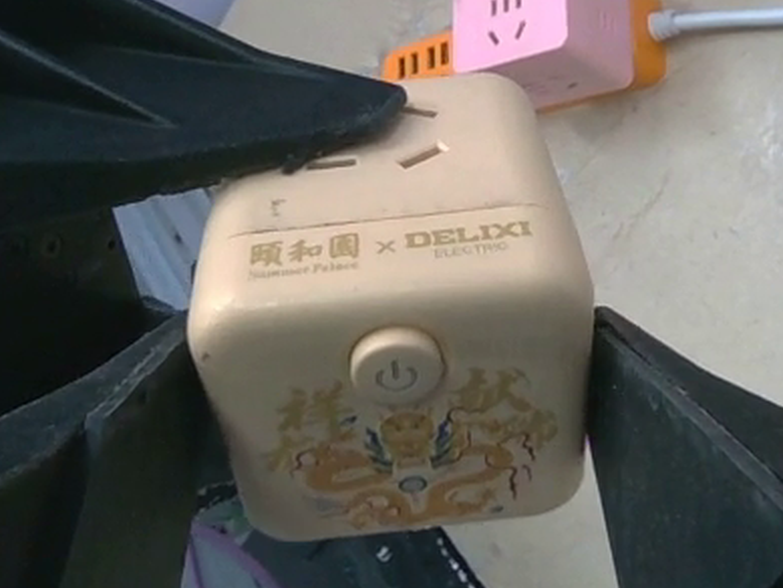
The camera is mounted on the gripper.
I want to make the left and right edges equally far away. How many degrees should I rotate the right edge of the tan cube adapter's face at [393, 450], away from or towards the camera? turn it towards the camera by 3 degrees
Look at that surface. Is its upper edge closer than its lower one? yes
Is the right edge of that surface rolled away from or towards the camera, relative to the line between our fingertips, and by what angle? away from the camera by 2 degrees
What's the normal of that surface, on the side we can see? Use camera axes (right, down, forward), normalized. [0.03, 0.61, -0.79]
